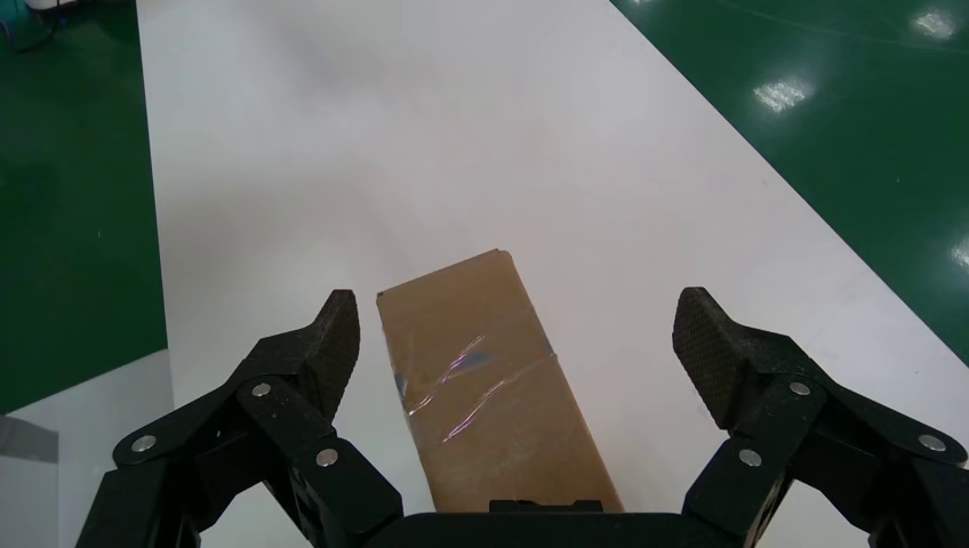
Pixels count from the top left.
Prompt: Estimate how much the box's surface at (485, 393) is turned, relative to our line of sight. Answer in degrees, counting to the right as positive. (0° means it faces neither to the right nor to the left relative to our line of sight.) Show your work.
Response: Normal (right, down, forward): [-0.10, -0.49, -0.86]
Result: -6

